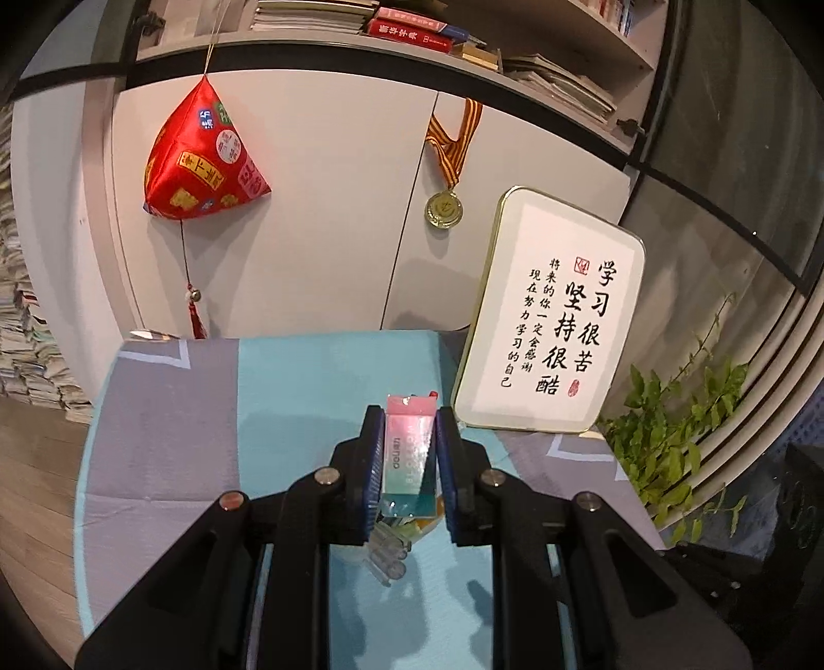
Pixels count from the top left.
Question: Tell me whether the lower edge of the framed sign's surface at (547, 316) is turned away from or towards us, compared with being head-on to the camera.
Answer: away from us

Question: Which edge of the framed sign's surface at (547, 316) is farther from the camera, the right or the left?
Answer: the right edge

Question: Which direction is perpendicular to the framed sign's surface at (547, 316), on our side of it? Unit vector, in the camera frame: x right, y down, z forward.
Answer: (0.09, 0.26, -0.96)

